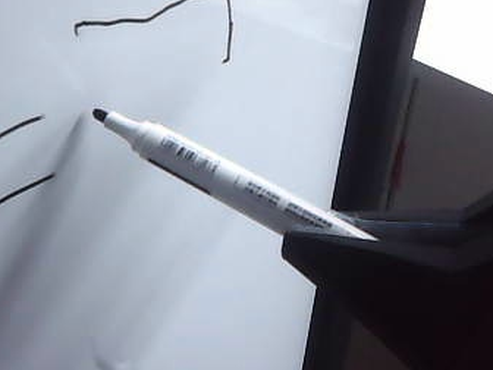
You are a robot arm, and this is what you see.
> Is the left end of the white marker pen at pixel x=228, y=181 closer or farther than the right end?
farther
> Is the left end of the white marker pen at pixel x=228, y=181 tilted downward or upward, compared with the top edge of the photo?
up
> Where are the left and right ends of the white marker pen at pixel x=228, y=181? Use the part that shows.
x=91, y=114 and x=369, y=250
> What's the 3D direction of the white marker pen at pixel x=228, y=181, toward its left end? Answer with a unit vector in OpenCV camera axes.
(-0.89, -0.43, 0.18)
